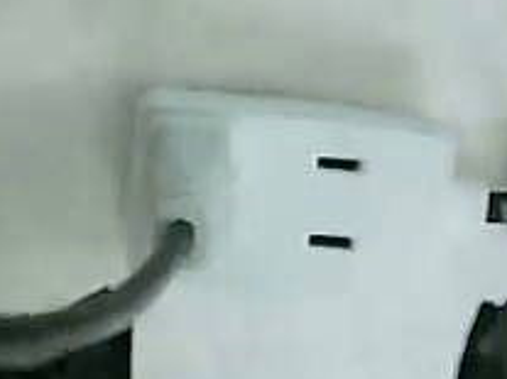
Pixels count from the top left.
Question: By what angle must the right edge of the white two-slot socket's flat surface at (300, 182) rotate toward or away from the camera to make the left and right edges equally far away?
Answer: Turn it 7° toward the camera.

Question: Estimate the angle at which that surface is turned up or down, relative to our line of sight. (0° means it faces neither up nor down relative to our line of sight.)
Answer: 10° down.

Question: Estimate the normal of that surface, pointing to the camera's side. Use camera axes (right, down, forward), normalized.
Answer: x=0.09, y=0.18, z=-0.98

